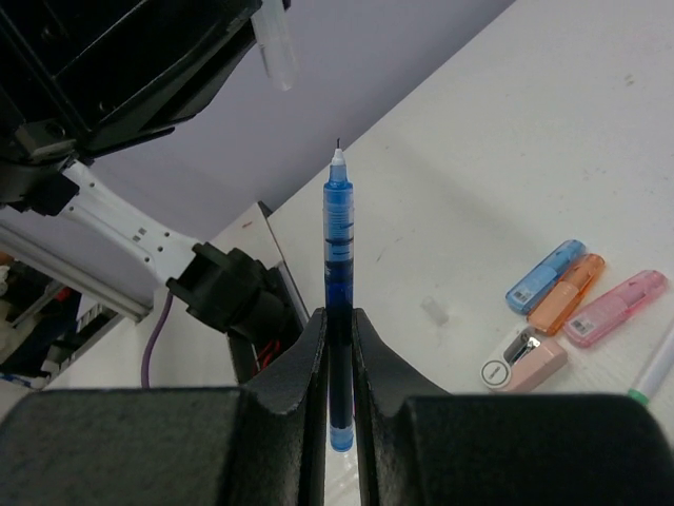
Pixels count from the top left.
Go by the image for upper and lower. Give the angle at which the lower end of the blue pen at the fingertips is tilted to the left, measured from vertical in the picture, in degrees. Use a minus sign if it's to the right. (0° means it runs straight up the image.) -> -1
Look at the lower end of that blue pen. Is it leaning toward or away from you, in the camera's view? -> away
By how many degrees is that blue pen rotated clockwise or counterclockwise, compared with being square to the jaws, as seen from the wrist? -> 0°
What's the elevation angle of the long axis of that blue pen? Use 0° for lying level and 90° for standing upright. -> 48°
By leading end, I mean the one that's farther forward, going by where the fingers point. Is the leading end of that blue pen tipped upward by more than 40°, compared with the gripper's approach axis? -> yep
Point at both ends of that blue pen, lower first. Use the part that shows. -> column 341, row 451 and column 337, row 140
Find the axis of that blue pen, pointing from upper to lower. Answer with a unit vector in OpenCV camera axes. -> x=0.01, y=0.93, z=0.35
